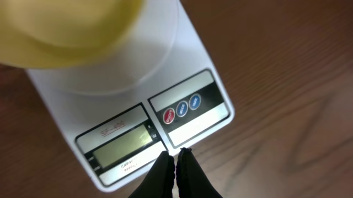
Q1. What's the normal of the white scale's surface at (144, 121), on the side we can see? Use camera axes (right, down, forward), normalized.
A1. x=0.18, y=0.05, z=-0.98

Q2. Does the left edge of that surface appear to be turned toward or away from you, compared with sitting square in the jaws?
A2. toward

